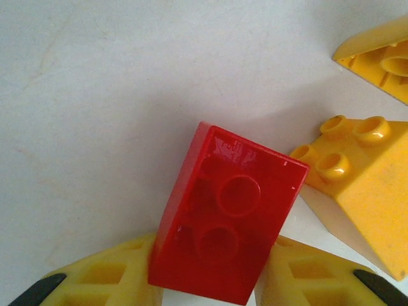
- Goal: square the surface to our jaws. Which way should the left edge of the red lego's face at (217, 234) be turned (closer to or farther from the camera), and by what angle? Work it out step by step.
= Normal (right, down, forward): (0.10, 0.16, -0.98)
Line between the fingertips: (1.00, -0.02, -0.02)
Result: Turn it farther from the camera by 6 degrees.
